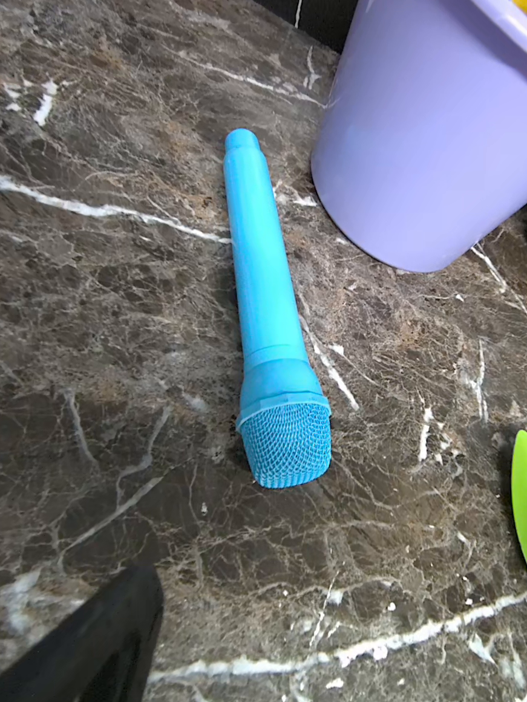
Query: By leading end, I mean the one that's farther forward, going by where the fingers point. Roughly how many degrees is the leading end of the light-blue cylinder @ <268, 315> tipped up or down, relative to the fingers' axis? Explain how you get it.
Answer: Ends: upper <240, 128>; lower <294, 486>
Axis, lower to upper (right, down, forward): [-0.12, -0.86, 0.50]
Fingers: [0.19, -0.45, 0.87]
Result: 35 deg up.
